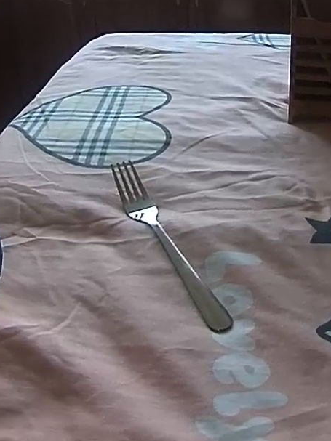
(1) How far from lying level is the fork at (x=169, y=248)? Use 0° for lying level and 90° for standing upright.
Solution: 2 degrees
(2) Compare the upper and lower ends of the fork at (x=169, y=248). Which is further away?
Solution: Upper
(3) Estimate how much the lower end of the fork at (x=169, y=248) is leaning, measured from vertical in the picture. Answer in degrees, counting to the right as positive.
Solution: 34
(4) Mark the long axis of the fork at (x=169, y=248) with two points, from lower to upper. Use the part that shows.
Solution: (x=227, y=330) and (x=114, y=164)
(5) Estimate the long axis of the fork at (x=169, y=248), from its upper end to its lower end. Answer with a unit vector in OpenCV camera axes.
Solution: x=0.41, y=0.59, z=-0.70
